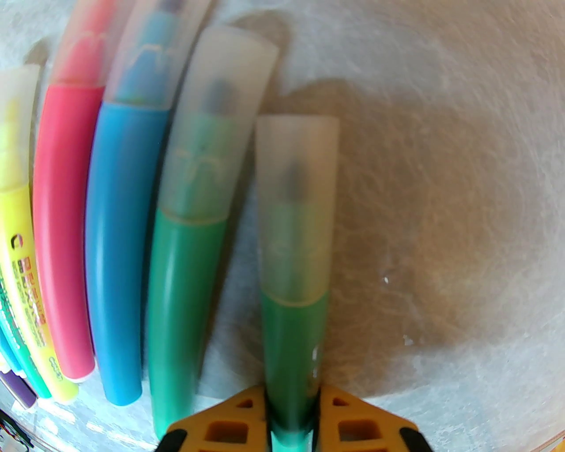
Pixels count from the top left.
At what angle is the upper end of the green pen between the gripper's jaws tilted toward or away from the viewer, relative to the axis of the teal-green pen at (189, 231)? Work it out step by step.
Ends: upper (299, 115); lower (290, 449)
Axis, lower to upper (right, down, forward): (0.00, -0.95, -0.31)
Other ends: upper (244, 30); lower (170, 439)
Other axis, lower to upper: (0.27, -0.93, -0.26)
Result: 5° toward
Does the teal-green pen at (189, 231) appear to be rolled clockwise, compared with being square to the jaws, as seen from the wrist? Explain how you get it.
Ends: upper (244, 30); lower (170, 439)
Axis, lower to upper (right, down, forward): (0.27, -0.93, -0.26)
Fingers: (0.01, -0.40, 0.91)
Result: Yes
